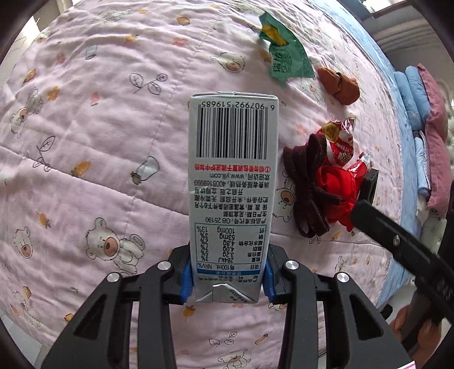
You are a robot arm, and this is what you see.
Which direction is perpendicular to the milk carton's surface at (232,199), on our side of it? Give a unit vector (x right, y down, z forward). [-0.01, 0.17, -0.99]
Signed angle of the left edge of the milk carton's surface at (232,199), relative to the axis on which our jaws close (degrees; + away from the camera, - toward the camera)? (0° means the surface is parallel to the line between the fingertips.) 1
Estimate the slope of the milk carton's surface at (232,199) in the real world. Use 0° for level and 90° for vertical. 24°
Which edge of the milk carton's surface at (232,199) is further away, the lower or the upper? the lower edge
